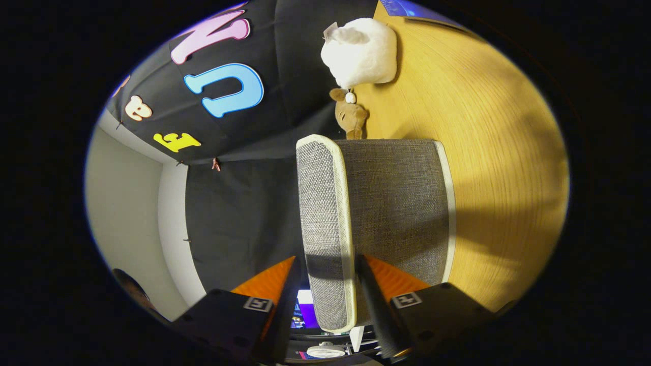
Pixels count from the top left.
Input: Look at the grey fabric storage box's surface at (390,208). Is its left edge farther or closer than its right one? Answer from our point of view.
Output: closer
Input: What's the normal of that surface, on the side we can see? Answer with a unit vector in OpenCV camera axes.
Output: [0.07, -0.17, -0.98]
